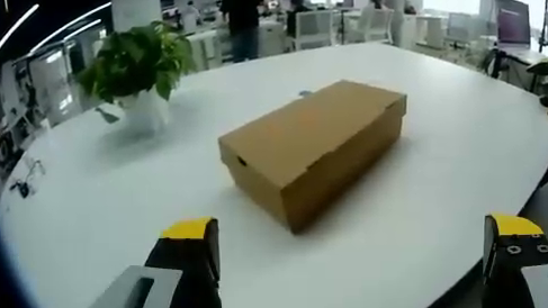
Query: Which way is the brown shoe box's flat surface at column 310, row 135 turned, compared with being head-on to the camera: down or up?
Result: Up
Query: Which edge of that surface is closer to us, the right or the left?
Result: The right edge
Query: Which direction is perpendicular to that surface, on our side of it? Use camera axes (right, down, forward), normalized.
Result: x=-0.18, y=-0.80, z=-0.57
